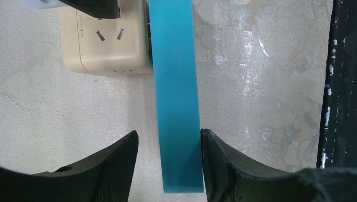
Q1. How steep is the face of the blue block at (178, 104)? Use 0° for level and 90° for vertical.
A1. 4 degrees

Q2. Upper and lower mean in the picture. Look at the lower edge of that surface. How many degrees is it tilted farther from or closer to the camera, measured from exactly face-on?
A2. 4 degrees farther from the camera

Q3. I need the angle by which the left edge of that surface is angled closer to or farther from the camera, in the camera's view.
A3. 1 degree closer to the camera

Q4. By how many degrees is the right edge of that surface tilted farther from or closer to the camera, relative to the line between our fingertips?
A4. 2 degrees farther from the camera

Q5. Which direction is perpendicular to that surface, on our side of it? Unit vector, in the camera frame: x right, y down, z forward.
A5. [0.03, 0.05, -1.00]

